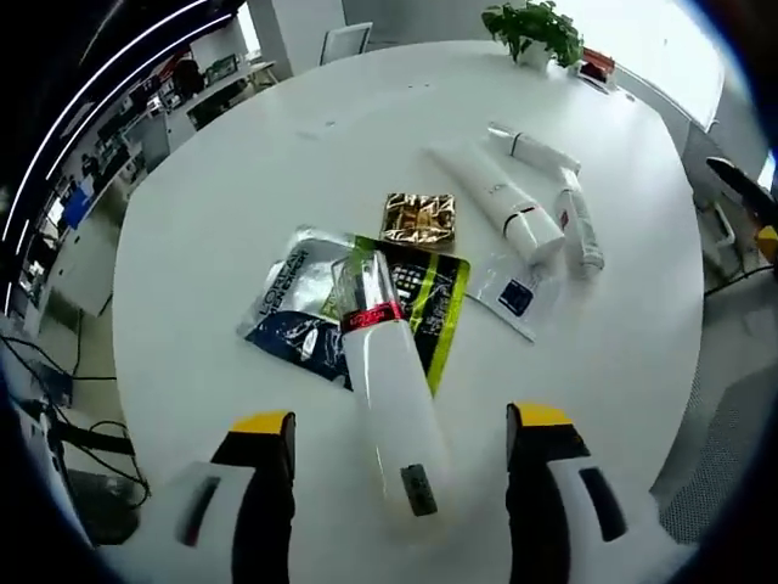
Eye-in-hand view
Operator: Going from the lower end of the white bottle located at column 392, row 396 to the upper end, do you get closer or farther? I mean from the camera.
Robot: farther
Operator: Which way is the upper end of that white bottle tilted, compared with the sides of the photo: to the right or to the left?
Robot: left
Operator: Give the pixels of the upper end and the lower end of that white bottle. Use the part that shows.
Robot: column 357, row 252 and column 433, row 533
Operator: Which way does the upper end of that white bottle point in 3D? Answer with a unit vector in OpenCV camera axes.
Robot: (-0.24, -0.85, 0.47)
